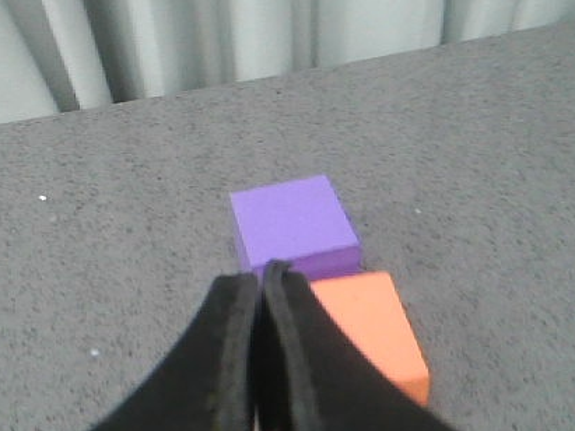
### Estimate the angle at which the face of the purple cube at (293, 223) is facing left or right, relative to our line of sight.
4 deg left.

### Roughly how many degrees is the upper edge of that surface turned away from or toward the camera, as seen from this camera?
45 deg away.

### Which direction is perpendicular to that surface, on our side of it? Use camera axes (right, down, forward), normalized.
(-0.06, -0.72, -0.69)

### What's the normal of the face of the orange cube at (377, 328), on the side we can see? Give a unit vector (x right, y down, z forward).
(-0.04, -0.71, -0.70)

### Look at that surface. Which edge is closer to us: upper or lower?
Lower.

